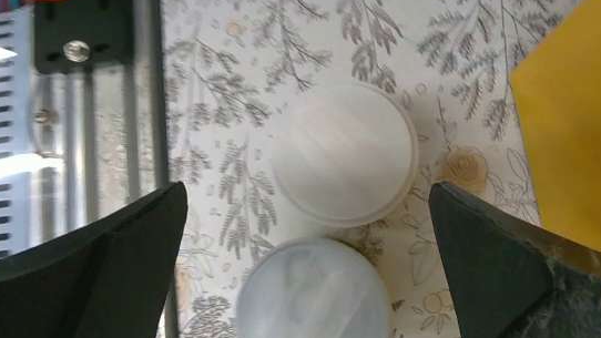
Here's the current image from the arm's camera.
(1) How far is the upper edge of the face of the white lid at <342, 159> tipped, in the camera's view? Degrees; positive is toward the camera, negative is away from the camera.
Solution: -7
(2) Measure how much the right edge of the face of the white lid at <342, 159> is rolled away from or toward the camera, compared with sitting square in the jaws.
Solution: 7° toward
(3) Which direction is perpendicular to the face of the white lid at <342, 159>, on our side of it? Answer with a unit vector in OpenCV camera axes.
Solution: x=-0.16, y=-0.10, z=-0.98
